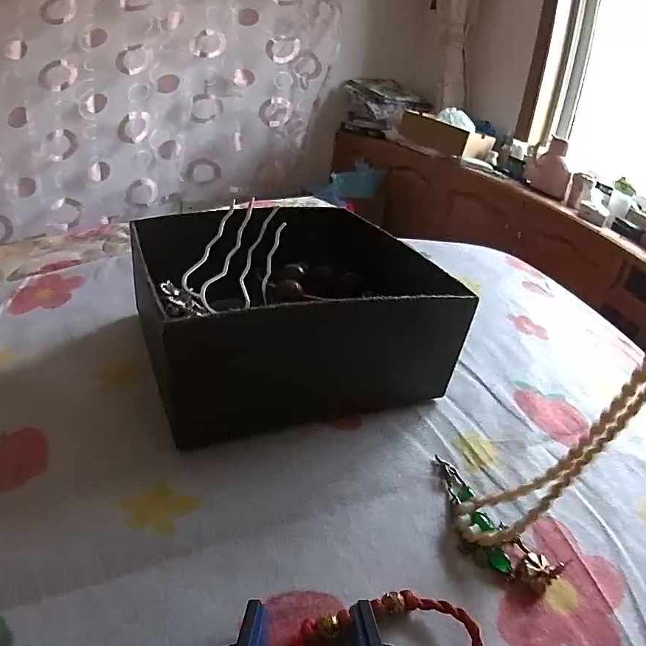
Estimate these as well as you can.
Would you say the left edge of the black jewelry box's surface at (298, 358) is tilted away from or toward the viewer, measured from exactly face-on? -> Toward the viewer
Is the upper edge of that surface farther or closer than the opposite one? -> Closer
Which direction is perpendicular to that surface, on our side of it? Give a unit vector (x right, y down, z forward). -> [0.42, 0.49, -0.76]
